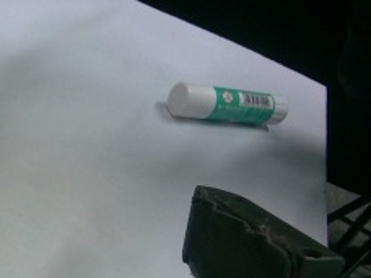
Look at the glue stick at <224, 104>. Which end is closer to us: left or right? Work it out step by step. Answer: Ends: left <168, 97>; right <287, 111>
Axis, right to left (right, down, forward): (-0.82, -0.11, -0.57)
Result: left
